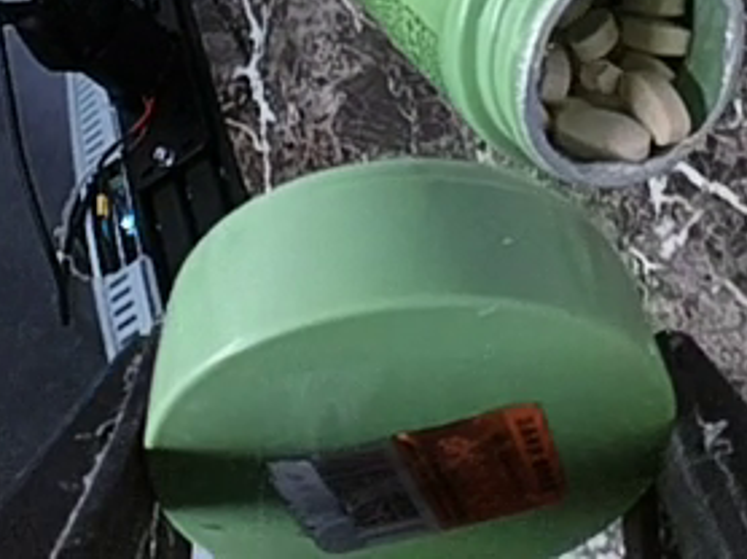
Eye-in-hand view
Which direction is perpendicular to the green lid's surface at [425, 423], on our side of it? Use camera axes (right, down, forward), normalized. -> [0.06, 0.66, -0.75]
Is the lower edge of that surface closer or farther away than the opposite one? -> Farther away
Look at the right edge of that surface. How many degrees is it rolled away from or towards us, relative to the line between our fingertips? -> Away by 5 degrees
